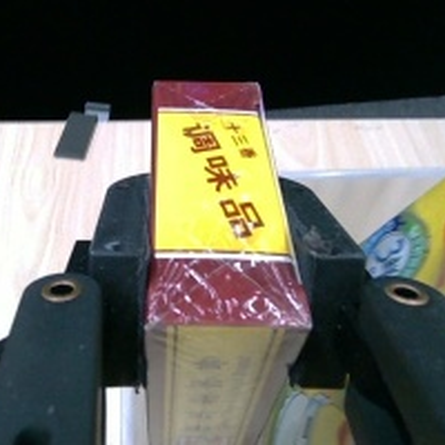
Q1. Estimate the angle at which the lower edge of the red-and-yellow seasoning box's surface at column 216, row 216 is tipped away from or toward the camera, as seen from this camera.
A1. 38 deg toward.

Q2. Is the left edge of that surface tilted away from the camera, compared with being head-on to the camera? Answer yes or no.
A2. No.

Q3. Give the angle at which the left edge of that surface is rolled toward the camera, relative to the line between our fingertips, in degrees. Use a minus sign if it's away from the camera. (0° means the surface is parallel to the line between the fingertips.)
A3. 1

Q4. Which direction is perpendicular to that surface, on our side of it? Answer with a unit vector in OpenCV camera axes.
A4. (0.12, -0.60, -0.79)

